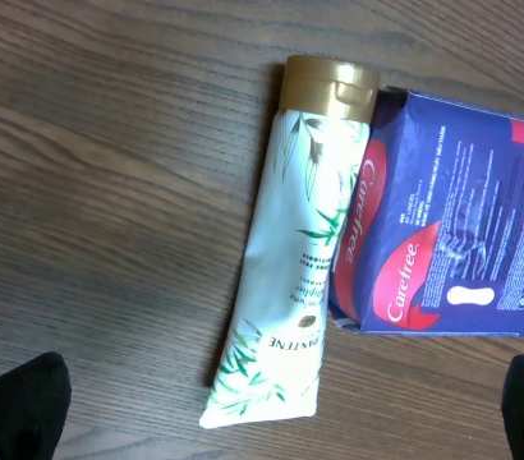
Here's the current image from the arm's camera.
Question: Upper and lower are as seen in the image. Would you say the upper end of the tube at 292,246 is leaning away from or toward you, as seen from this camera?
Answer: Toward me

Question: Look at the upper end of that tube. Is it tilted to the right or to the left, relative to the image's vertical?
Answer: To the right

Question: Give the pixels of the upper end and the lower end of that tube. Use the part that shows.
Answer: 332,59 and 251,438

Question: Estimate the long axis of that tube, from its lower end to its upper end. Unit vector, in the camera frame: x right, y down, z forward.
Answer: x=0.18, y=-0.94, z=-0.28

